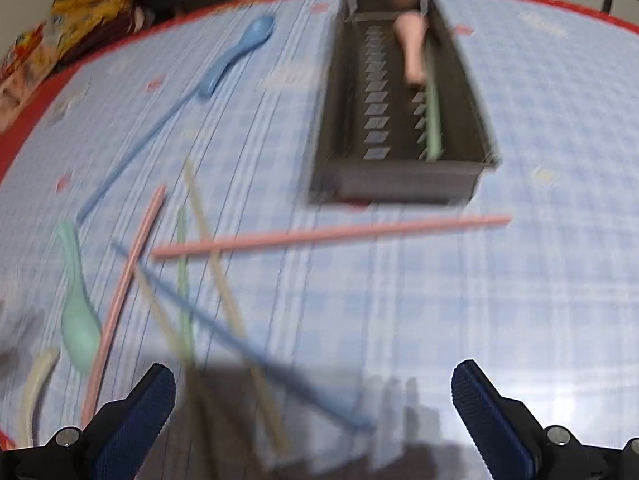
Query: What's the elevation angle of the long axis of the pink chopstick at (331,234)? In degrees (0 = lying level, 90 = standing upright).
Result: 1°
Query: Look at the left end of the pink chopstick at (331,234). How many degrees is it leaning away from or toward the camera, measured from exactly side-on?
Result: away by 8°
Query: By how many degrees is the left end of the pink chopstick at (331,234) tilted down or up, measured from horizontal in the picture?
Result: down by 6°
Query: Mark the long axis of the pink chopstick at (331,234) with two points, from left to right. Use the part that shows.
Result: (150,255) and (511,220)
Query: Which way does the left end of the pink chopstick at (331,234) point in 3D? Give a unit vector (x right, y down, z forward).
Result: [-0.99, 0.10, 0.13]
